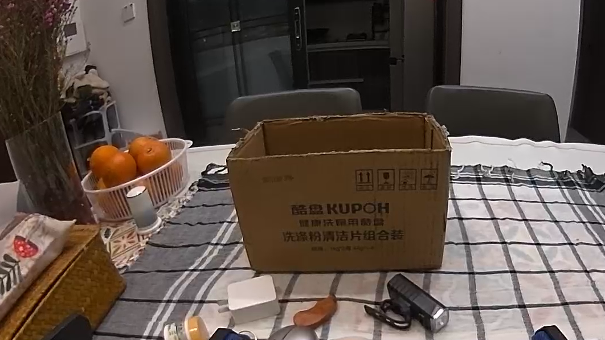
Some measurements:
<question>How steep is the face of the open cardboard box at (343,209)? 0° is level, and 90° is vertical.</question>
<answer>90°</answer>
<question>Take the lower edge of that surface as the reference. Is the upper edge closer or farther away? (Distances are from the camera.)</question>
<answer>closer</answer>
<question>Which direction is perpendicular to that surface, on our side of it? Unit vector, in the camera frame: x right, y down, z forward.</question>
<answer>[-0.19, 0.41, -0.89]</answer>
